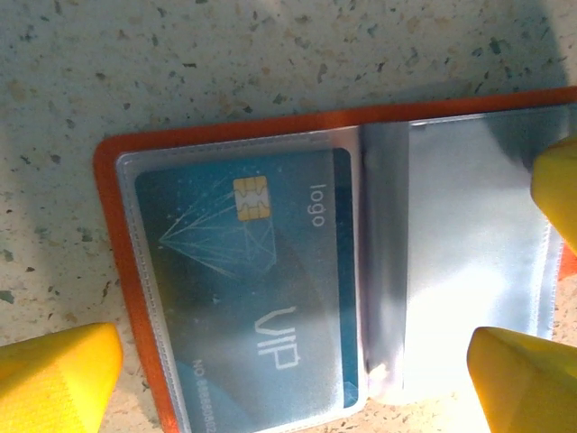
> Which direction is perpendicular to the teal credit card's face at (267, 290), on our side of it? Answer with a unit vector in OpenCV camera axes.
[0.19, 0.27, -0.94]
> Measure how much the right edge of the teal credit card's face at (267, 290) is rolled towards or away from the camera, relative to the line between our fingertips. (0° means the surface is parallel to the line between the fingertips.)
Away by 12 degrees.
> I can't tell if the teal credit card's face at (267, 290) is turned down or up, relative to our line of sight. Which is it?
Down.
